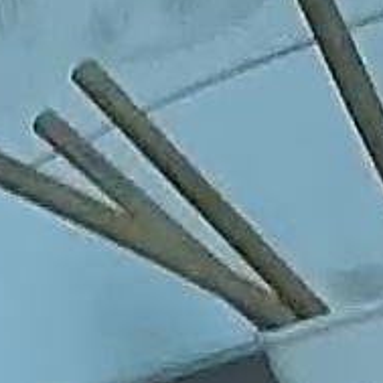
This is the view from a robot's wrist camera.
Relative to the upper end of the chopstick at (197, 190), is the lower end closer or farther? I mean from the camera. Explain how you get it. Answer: Ends: lower (319, 318); upper (77, 64)
Axis, upper to lower (right, down, forward): (0.68, 0.72, 0.14)
Result: farther
